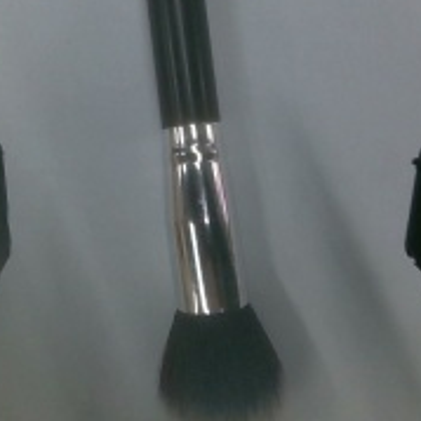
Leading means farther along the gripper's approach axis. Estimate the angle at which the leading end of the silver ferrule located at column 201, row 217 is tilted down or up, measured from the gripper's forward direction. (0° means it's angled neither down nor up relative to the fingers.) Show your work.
Ends: upper column 191, row 125; lower column 210, row 313
Axis, lower to upper (right, down, forward): x=-0.10, y=-0.99, z=-0.08
Fingers: x=-0.09, y=-0.44, z=0.89
Result: 68 deg up
